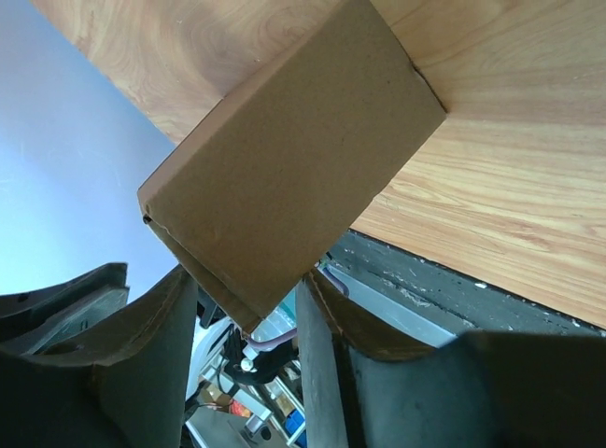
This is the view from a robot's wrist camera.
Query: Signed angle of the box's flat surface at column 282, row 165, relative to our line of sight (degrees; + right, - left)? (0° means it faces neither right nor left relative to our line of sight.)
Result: 18
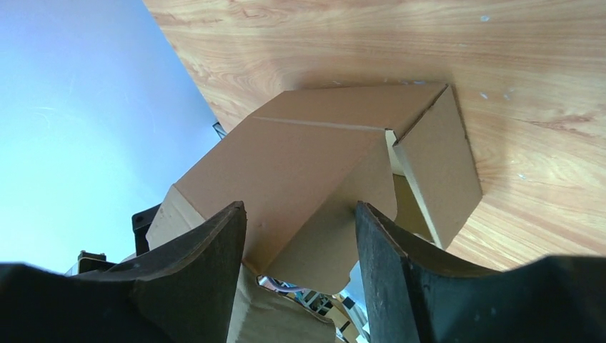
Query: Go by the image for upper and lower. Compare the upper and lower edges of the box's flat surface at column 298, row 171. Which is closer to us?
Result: Lower
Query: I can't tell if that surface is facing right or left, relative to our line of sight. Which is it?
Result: Left
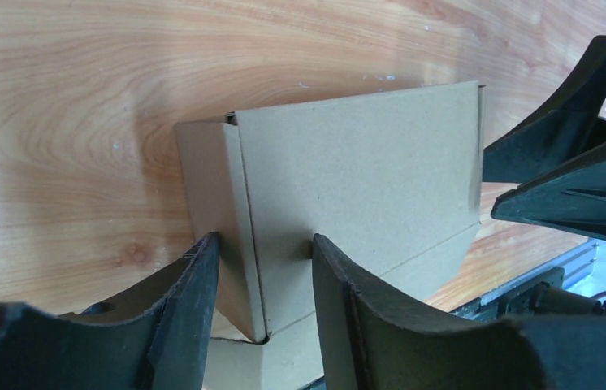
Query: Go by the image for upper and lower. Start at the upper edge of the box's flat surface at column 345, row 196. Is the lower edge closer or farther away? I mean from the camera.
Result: Farther away
